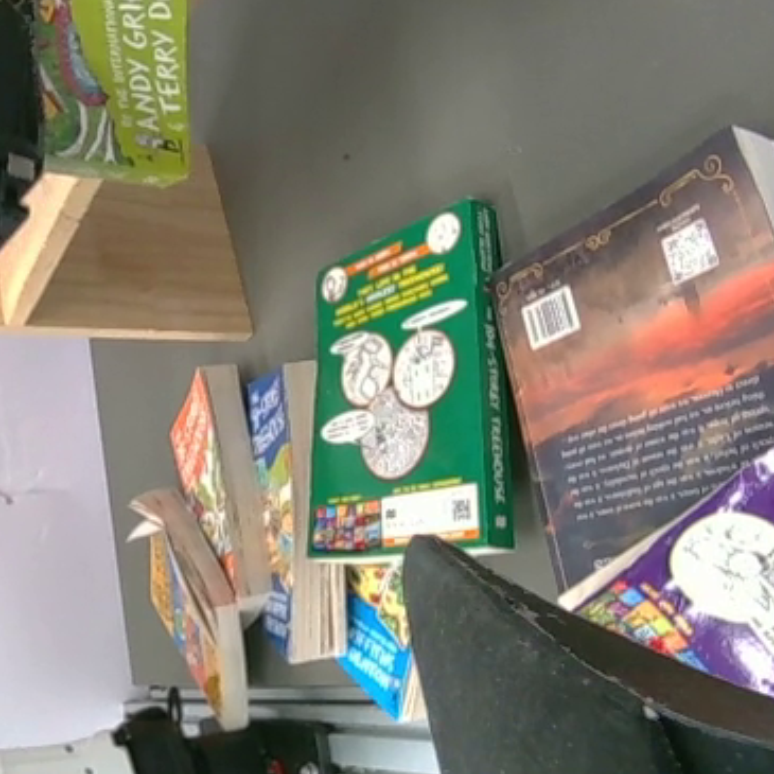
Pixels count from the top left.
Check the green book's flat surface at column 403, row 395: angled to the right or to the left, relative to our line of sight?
Left
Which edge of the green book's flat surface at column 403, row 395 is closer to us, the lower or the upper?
Lower
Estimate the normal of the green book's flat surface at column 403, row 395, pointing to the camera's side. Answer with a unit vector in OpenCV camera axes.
(-0.69, -0.19, -0.69)
